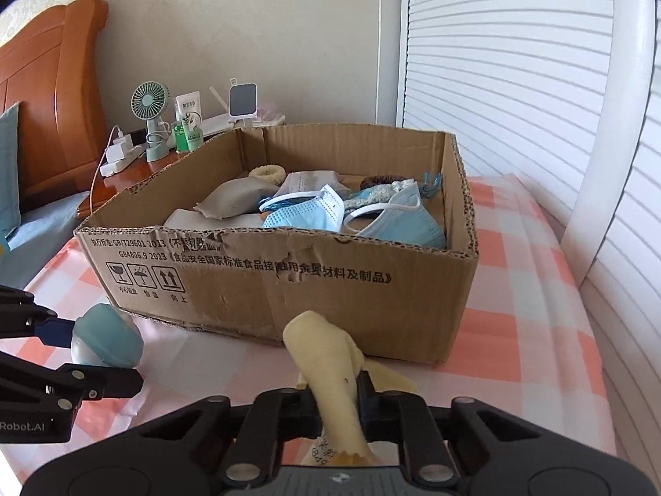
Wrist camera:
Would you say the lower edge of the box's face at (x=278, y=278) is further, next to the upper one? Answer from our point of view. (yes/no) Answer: Yes
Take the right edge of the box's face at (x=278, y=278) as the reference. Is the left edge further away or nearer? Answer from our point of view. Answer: Further away
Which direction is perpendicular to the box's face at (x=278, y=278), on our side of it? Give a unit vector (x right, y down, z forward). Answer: (-0.24, 0.55, -0.80)
